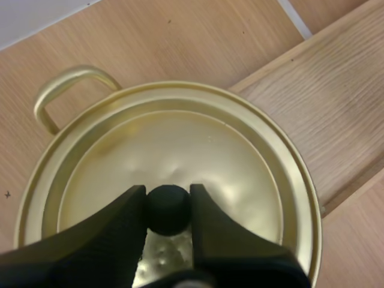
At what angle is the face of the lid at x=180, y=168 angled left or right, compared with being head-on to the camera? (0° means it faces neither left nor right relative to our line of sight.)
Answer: right by 3 degrees
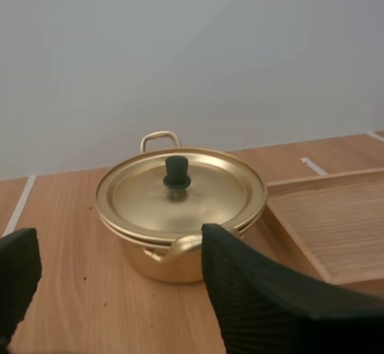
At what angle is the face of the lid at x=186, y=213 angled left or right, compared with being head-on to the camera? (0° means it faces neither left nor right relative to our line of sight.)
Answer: left by 1 degree
